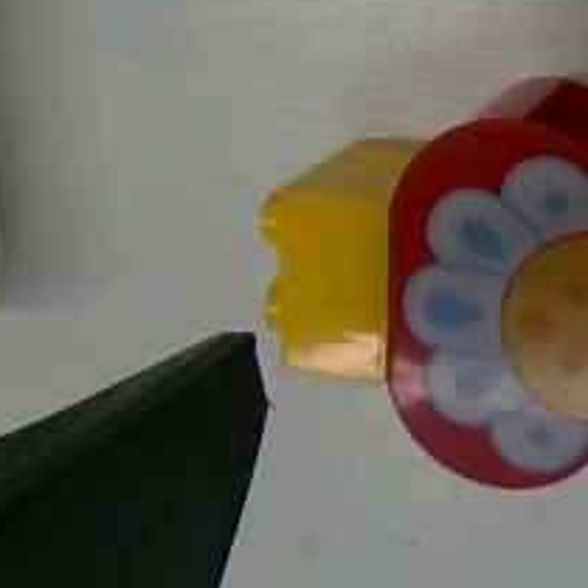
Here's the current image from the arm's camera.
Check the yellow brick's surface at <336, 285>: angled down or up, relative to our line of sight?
Down
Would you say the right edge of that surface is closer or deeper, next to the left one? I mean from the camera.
Closer
